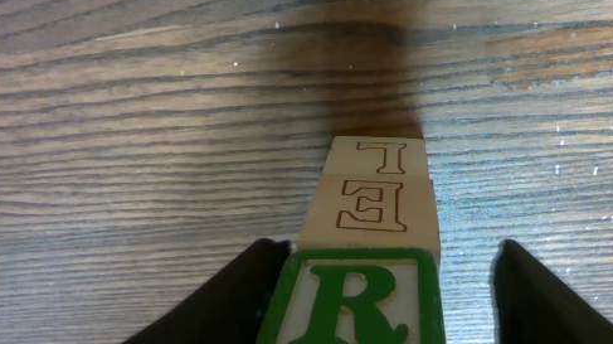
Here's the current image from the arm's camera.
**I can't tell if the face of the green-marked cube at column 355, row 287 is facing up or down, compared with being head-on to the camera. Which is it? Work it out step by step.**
Normal (right, down, forward): [-0.12, -0.84, -0.53]
Result: Up.

